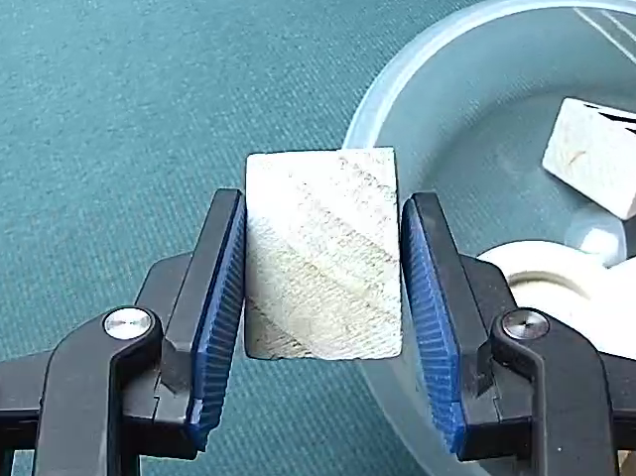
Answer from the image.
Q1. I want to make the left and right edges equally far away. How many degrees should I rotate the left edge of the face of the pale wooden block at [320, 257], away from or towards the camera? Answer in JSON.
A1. {"turn": "towards", "degrees": 8}

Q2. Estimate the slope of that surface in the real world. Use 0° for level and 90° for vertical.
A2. 26 degrees

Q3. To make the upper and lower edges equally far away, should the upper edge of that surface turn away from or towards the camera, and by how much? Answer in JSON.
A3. {"turn": "towards", "degrees": 2}

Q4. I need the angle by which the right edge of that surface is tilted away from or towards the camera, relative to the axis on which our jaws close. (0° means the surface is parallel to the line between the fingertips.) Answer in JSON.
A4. {"direction": "towards", "degrees": 8}

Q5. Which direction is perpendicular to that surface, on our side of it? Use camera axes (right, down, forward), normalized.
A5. [-0.14, -0.06, -0.99]

